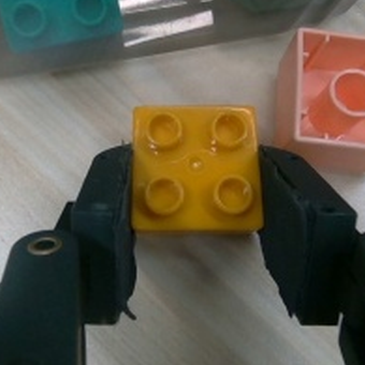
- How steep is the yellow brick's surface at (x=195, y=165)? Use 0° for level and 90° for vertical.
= 1 degree
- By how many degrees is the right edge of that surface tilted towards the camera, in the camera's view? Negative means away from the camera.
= -6
